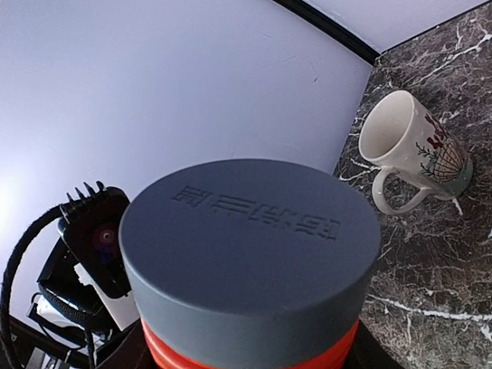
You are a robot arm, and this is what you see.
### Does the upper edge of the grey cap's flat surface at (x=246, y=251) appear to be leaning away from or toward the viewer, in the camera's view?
Away from the viewer

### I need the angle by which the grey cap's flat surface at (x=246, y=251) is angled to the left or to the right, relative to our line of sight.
0 degrees

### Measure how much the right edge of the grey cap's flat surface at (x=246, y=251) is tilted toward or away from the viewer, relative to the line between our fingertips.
Away from the viewer by 1 degree

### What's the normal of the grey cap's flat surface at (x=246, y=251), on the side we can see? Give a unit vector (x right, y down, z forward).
(0.00, -0.82, -0.58)

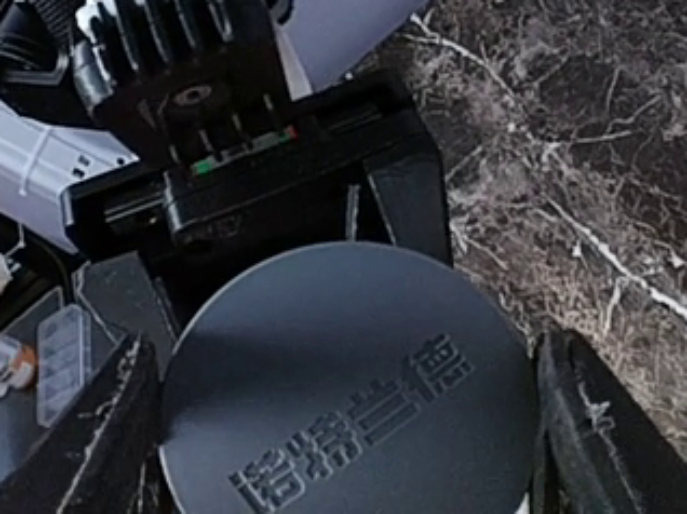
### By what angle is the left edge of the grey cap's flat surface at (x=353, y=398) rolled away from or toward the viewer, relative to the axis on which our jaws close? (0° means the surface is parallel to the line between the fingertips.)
Toward the viewer by 3 degrees

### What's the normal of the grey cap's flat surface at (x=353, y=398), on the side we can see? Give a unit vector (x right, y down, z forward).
(0.04, -0.14, -0.99)

